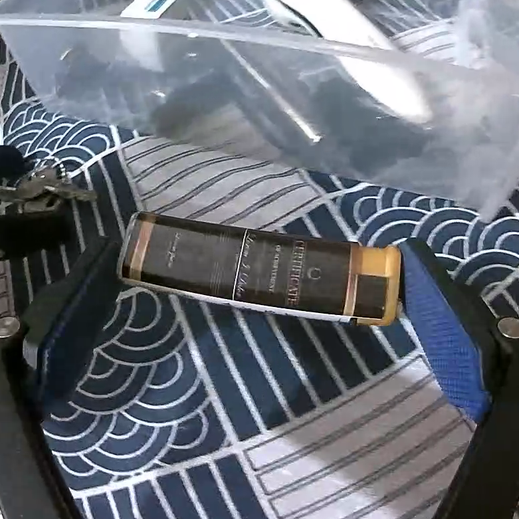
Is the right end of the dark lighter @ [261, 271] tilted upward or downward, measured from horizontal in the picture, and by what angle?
down by 11 deg

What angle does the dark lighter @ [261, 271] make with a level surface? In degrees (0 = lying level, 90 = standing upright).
4 deg

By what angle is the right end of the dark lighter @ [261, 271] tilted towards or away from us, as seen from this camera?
towards by 5 deg

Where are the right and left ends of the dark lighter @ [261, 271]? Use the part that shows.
[402, 292] and [123, 239]

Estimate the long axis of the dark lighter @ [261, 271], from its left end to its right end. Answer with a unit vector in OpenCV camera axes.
x=0.98, y=0.19, z=-0.09

